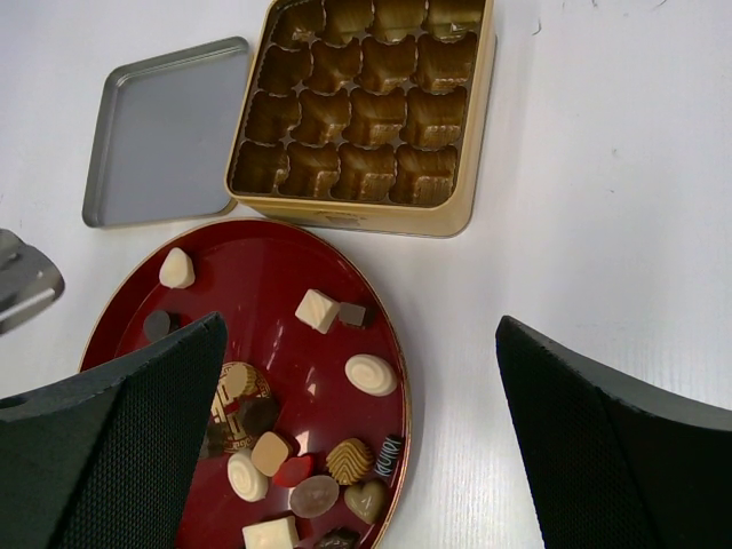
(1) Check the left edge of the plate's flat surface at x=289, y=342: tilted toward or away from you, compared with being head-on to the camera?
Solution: away
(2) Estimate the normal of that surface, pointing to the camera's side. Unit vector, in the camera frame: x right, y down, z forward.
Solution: x=-0.35, y=-0.20, z=-0.91
